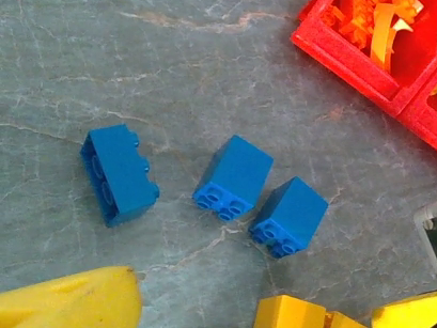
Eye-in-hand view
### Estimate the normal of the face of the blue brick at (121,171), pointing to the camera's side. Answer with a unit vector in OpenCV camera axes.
x=0.37, y=-0.33, z=-0.87

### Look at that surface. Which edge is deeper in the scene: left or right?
right

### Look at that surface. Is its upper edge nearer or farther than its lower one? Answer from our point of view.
farther

